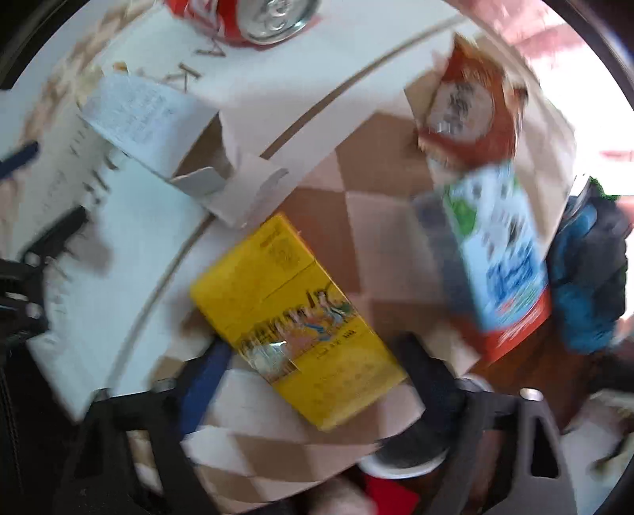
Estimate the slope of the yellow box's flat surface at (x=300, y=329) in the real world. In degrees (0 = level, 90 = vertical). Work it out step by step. Normal (right, down, forward): [0.00, 0.07, -1.00]
Up: [0.02, 0.07, -1.00]
Result: 1 degree
